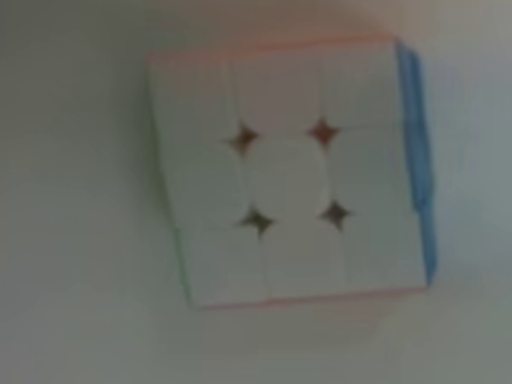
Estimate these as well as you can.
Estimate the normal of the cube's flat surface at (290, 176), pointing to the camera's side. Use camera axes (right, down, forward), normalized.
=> (-0.21, 0.11, -0.97)
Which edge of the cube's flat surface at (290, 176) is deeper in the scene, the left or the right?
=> left
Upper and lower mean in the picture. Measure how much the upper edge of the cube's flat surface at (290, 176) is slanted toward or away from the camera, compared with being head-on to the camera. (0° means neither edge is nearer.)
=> 6° toward
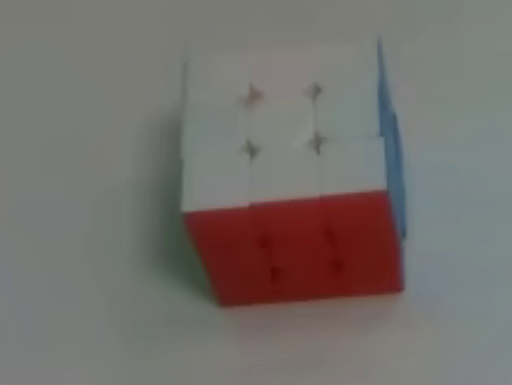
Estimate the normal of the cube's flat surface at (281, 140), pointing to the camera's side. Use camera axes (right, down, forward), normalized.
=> (-0.20, -0.57, -0.80)
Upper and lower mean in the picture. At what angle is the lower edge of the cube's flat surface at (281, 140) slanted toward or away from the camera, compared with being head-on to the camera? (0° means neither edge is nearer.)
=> 38° toward
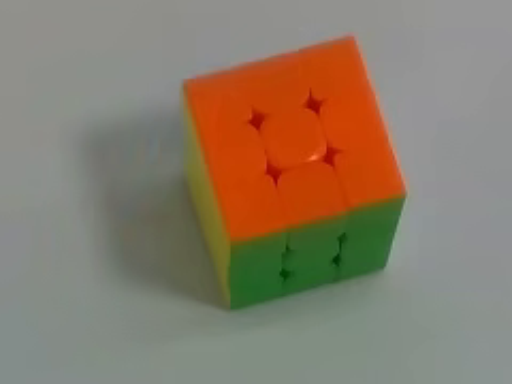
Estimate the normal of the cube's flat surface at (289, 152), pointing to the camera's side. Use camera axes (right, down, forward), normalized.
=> (0.01, -0.39, -0.92)
